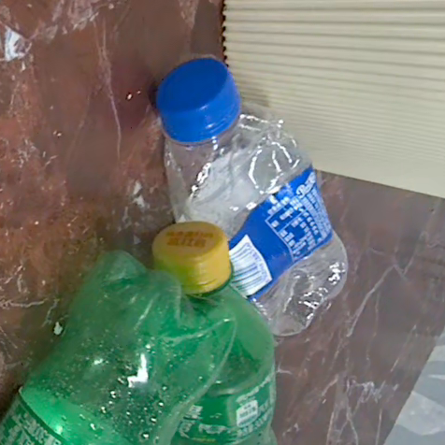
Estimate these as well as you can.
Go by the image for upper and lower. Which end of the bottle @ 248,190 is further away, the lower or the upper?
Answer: the lower end
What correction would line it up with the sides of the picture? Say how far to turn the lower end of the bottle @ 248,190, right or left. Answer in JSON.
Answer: {"turn": "left", "degrees": 32}
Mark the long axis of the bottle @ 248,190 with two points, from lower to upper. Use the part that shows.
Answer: 329,318 and 172,71
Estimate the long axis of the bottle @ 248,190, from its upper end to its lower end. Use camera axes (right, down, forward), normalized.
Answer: (0.40, 0.61, 0.68)
